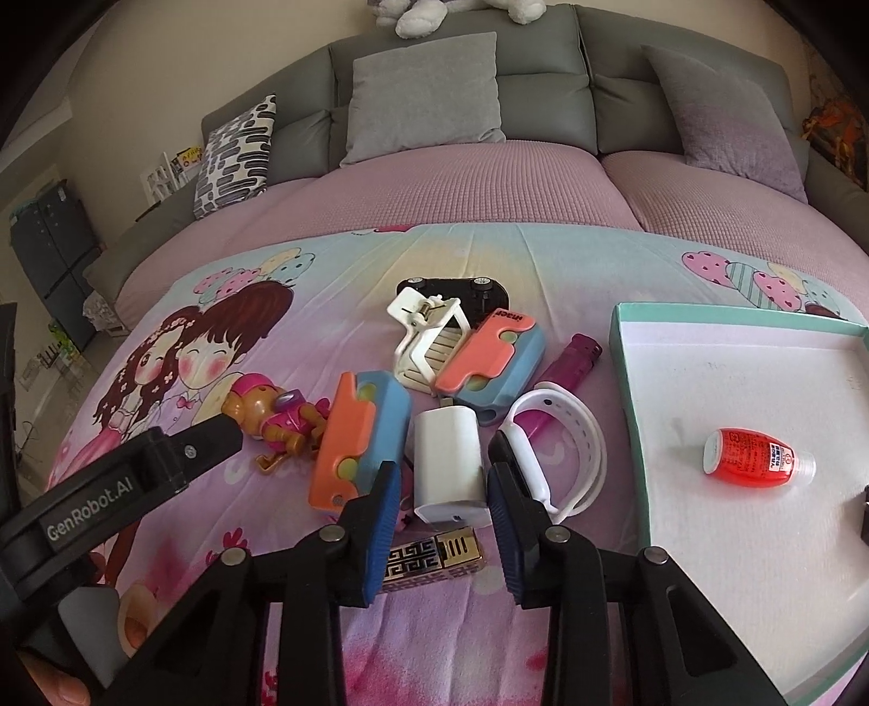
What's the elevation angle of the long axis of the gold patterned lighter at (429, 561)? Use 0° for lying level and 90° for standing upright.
0°
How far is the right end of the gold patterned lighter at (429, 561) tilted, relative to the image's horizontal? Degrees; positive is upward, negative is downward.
17
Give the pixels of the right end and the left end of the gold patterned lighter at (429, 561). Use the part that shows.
(480, 544) and (377, 575)
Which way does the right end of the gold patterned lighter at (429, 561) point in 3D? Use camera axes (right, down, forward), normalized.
x=0.94, y=-0.33, z=0.05
